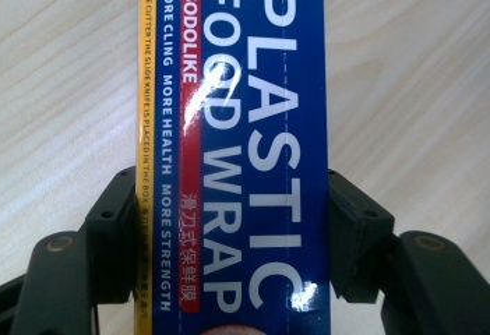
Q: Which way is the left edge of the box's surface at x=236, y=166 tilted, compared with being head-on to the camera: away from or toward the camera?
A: toward
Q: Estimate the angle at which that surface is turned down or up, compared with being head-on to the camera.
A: 5° up
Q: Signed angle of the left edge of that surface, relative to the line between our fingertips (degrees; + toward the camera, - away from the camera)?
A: 1
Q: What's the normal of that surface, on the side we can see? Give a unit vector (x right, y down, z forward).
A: x=0.19, y=-0.09, z=-0.98
